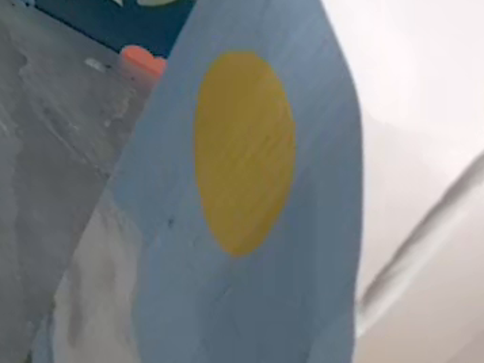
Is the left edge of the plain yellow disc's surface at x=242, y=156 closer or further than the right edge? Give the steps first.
Normal (right, down, forward): (-0.87, -0.28, -0.41)
Result: further

